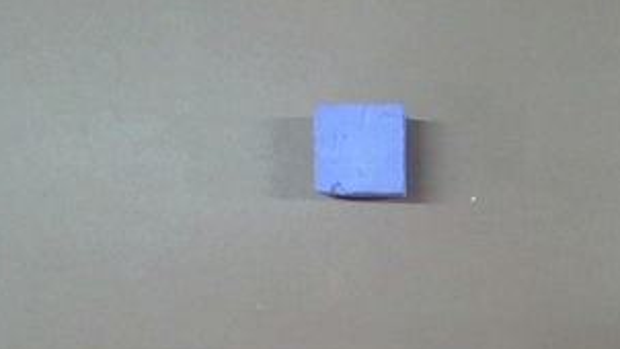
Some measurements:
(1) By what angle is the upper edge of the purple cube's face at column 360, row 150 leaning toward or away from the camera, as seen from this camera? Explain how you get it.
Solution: Normal (right, down, forward): [-0.15, -0.06, -0.99]
Result: 5° away from the camera
